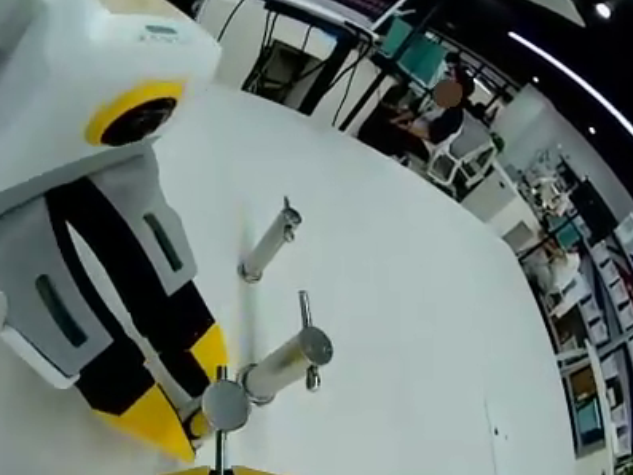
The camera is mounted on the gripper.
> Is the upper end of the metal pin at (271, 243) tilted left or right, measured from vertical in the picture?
right
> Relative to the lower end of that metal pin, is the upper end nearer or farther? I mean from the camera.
nearer
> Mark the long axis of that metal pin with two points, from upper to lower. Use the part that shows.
(298, 207) and (243, 278)
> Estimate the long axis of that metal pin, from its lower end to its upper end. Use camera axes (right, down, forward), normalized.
x=0.56, y=-0.61, z=-0.56
